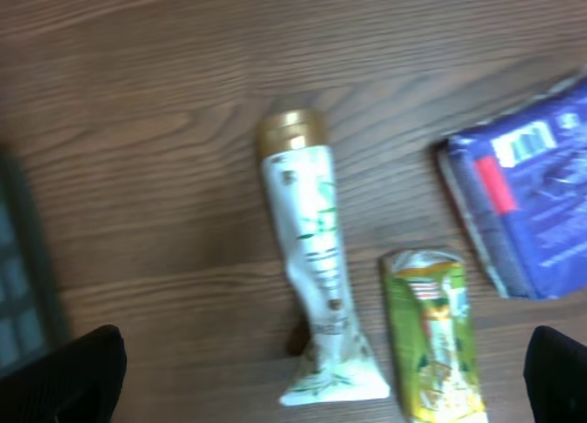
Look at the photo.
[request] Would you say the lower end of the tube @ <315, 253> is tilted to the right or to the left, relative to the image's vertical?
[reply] To the right
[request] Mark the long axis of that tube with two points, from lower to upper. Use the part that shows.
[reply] <351, 404> and <281, 112>
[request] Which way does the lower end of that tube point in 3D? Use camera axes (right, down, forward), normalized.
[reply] x=0.23, y=0.97, z=-0.01
